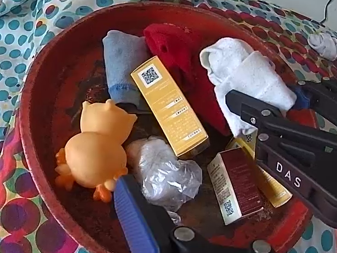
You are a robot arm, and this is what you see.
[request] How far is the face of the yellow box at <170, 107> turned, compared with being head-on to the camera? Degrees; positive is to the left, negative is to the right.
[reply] 10
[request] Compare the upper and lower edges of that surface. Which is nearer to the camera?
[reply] the lower edge
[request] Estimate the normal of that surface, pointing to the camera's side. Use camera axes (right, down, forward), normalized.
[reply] (-0.17, -0.23, -0.96)
